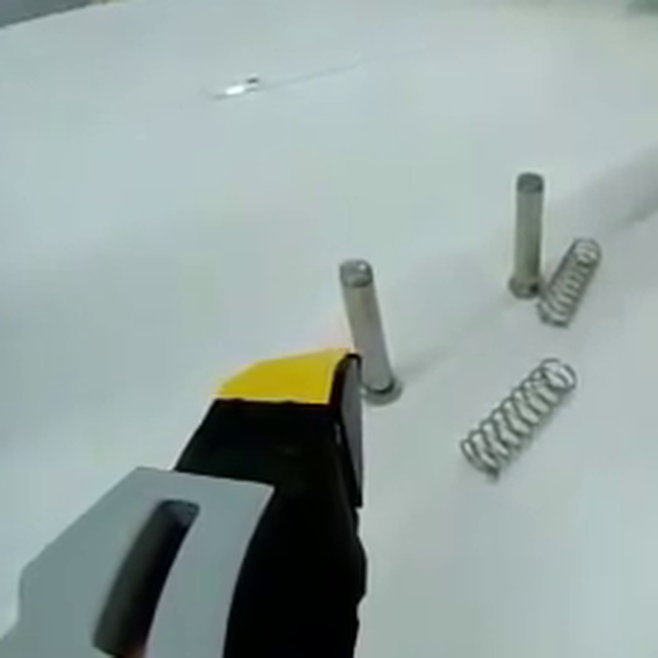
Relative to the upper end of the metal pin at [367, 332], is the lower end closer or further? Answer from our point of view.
further
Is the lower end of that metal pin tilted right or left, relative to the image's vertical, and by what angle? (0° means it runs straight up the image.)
13 deg right
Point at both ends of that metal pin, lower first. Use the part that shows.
[386, 402] and [353, 260]
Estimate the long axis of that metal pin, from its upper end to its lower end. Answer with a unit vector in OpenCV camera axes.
x=0.18, y=0.73, z=0.66
